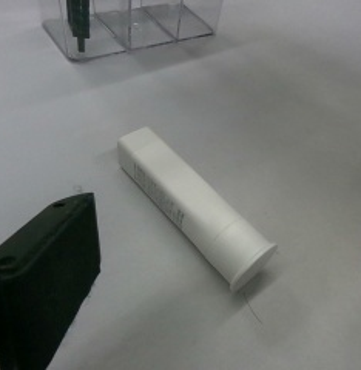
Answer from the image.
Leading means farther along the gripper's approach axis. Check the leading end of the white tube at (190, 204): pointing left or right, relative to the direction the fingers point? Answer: left
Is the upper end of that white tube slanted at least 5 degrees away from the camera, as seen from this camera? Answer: yes
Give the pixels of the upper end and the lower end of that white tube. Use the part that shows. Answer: (124, 135) and (257, 273)
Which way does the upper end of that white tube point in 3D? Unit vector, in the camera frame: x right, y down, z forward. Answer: (-0.63, -0.65, 0.43)
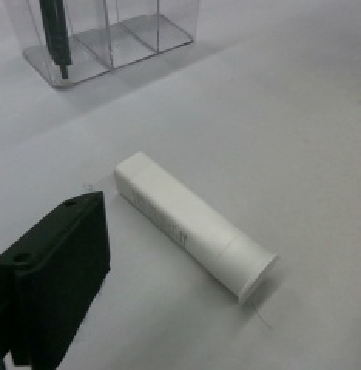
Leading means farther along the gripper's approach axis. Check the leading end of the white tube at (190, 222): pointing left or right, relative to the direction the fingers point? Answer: left
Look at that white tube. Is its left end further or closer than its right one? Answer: further
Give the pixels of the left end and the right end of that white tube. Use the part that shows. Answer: (120, 163) and (261, 281)
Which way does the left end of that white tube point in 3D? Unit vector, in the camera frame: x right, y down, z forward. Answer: (-0.71, -0.57, 0.42)
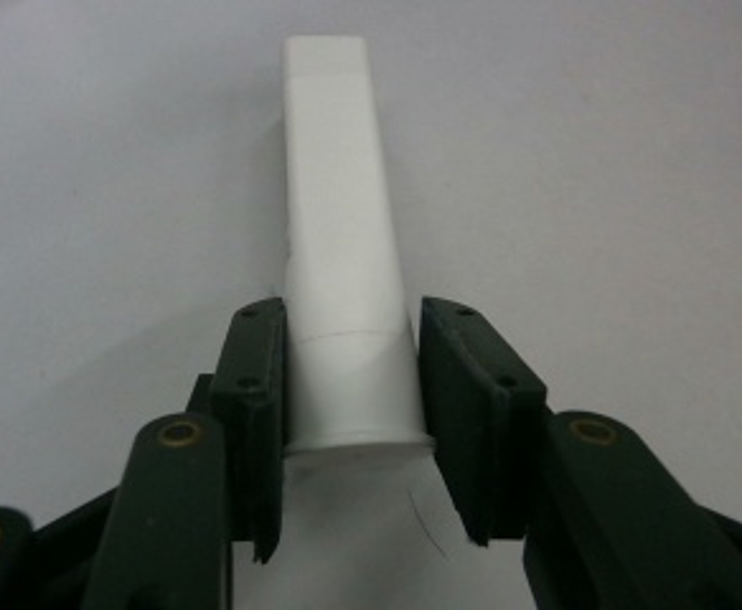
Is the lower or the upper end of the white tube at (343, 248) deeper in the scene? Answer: upper
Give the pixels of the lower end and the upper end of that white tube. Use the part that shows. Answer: (362, 450) and (322, 33)
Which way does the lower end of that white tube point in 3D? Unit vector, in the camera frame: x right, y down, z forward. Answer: (0.10, 0.91, -0.41)
